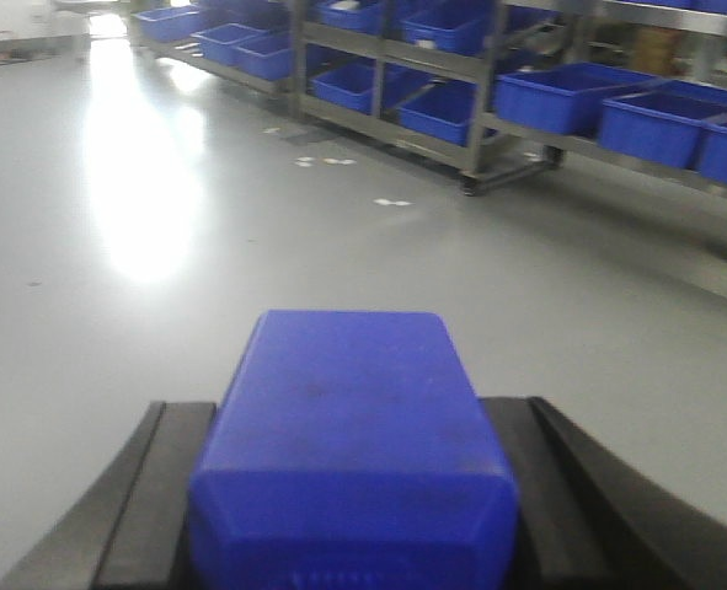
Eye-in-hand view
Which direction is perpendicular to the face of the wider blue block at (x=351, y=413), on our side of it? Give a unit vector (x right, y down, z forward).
x=0.04, y=-0.92, z=-0.39
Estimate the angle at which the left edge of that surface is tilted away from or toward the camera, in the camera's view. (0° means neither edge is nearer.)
Toward by 3°
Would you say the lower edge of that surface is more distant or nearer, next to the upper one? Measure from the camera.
Nearer
